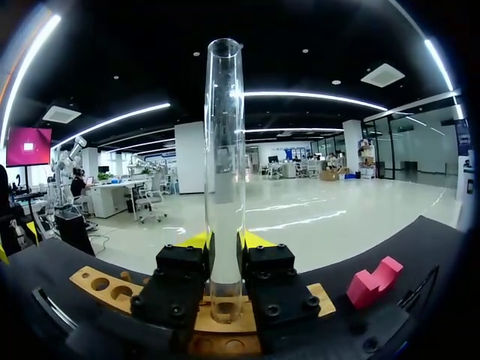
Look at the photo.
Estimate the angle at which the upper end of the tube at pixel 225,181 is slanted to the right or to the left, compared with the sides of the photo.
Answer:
0 deg
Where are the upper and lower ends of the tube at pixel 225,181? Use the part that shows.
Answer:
226,38 and 228,322
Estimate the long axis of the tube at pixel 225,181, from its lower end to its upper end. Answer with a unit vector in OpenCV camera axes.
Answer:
x=0.00, y=-1.00, z=-0.03
